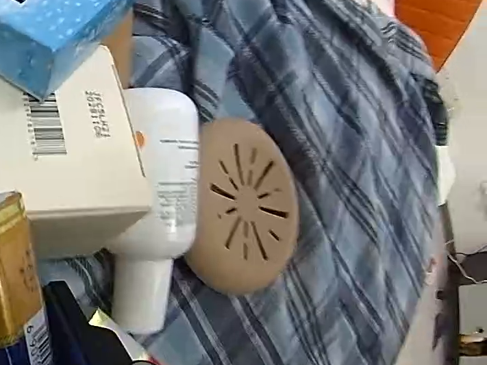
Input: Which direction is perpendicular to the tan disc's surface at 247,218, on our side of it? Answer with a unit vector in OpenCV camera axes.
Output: x=0.59, y=-0.28, z=-0.75
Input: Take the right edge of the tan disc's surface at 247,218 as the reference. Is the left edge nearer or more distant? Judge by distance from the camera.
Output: nearer
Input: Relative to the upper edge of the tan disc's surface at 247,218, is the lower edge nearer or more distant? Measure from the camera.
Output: nearer
